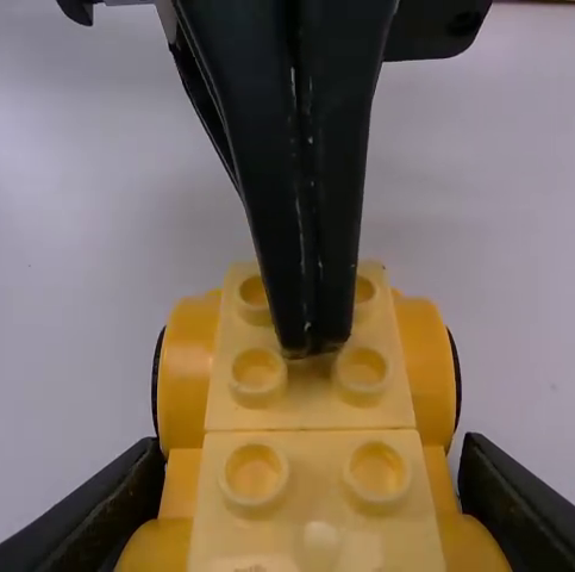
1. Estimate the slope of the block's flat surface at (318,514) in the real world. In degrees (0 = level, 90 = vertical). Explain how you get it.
Normal (right, down, forward): [-0.03, -0.68, -0.73]
Up: [-0.02, -0.69, -0.73]
Result: 1°
